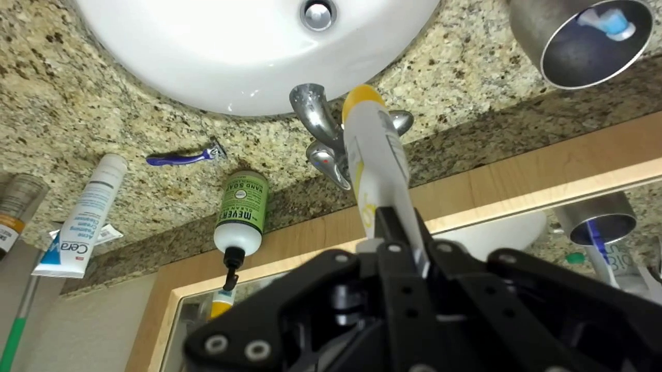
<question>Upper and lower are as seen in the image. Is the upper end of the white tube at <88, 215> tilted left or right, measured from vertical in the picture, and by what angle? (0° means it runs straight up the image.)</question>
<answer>27° right</answer>
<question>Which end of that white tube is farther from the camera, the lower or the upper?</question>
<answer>The upper end</answer>
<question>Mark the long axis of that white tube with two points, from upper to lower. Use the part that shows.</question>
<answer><119, 155> and <55, 280></answer>
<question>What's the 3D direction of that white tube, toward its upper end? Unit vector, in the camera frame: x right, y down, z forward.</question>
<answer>(0.03, -0.79, 0.62)</answer>
